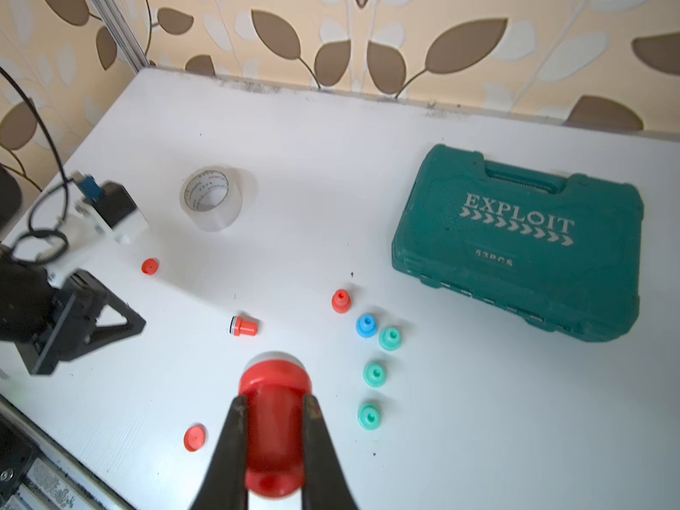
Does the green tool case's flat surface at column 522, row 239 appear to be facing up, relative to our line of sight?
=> yes
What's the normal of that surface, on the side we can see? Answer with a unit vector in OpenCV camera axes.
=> (0.02, -0.45, -0.89)
